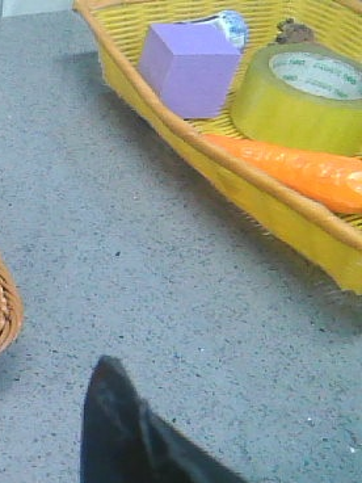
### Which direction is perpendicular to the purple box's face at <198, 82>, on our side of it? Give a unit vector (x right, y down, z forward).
[0.36, 0.69, -0.63]

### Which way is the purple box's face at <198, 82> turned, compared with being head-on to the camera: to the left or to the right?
right

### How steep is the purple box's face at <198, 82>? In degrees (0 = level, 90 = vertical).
89 degrees

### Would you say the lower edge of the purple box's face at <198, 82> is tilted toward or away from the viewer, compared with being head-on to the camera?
away

